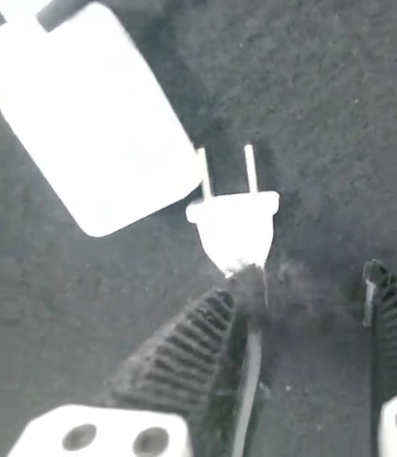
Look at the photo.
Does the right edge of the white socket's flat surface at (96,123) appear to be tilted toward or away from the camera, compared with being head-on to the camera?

Toward

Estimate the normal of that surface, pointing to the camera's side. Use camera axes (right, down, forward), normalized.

x=-0.10, y=0.30, z=-0.95

